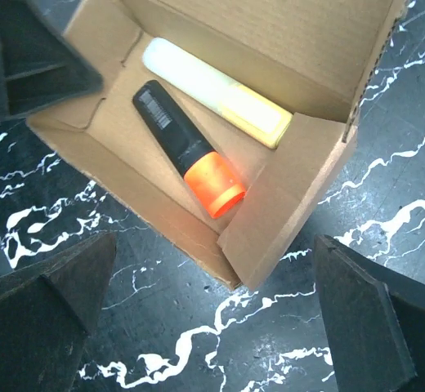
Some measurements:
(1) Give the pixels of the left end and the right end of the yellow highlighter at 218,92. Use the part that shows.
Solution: 146,47 and 284,133
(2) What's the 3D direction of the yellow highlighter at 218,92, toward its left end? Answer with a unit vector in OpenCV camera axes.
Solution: x=-0.71, y=-0.56, z=0.43
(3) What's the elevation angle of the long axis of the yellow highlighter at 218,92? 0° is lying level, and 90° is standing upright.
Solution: 14 degrees
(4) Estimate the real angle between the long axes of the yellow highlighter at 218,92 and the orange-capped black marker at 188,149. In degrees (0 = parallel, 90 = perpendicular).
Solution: 14 degrees
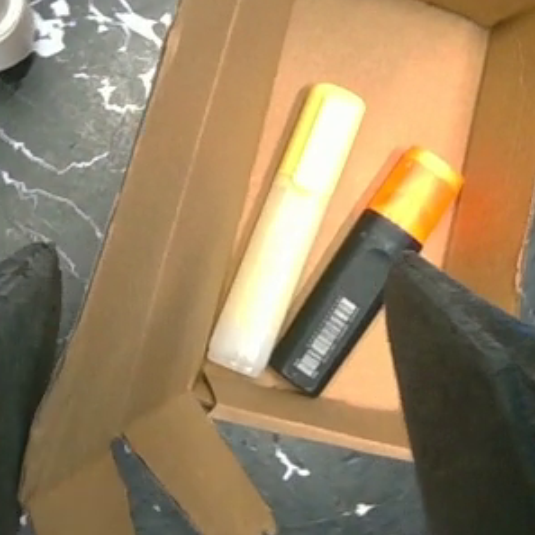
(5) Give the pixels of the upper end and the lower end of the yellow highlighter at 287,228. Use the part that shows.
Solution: 344,88 and 230,369
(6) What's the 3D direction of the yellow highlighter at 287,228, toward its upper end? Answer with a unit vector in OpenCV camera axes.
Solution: x=0.38, y=-0.92, z=-0.02
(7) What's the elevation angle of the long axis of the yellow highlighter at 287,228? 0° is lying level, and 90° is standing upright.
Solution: 4 degrees
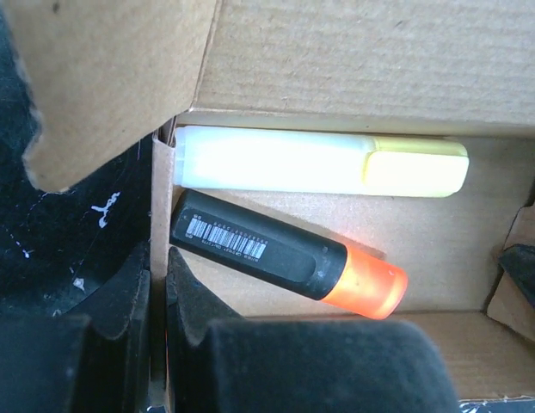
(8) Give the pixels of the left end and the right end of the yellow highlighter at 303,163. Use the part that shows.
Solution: 174,156 and 467,171
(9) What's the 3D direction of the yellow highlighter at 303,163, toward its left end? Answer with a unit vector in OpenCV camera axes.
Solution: x=-0.95, y=-0.04, z=-0.32
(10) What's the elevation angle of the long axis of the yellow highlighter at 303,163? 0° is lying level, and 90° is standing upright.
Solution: 15 degrees
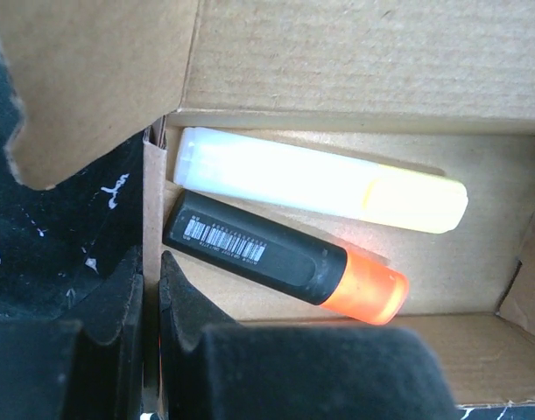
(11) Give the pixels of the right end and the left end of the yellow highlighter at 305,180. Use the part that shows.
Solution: 465,211 and 177,155
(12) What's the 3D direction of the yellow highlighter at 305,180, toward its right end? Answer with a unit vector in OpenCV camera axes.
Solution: x=0.90, y=0.17, z=0.40
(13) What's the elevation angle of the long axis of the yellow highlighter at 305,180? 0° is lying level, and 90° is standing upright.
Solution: 5 degrees
